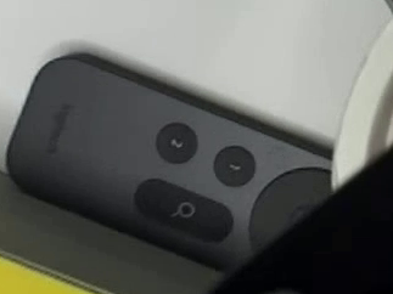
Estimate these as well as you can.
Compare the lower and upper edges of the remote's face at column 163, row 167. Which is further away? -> Lower
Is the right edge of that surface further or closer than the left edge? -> Closer
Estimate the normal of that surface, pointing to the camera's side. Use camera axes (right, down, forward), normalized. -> [-0.38, 0.22, -0.90]
